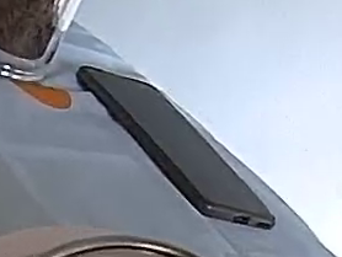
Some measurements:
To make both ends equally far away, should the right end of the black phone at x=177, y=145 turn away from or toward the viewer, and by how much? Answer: Turn it away from the viewer by 35 degrees.
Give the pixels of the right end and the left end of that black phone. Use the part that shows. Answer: x=263, y=235 and x=86, y=61
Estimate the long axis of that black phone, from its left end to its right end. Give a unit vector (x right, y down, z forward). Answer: [0.59, 0.57, -0.58]
